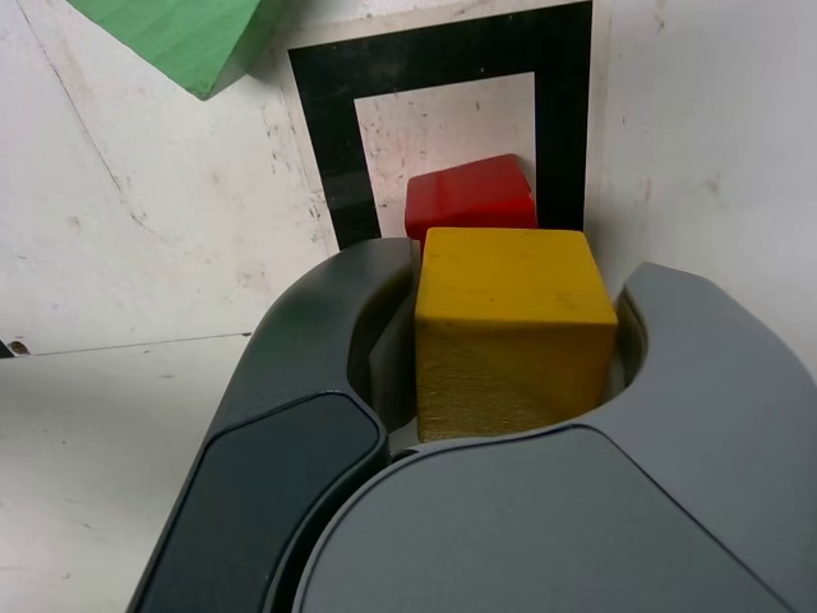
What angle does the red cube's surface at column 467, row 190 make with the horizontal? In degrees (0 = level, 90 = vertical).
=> 89 deg
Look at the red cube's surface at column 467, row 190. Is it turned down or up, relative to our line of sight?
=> Up
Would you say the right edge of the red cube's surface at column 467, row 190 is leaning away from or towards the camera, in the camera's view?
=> Towards
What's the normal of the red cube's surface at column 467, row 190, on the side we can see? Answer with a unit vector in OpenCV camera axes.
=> x=-0.24, y=-0.80, z=-0.56
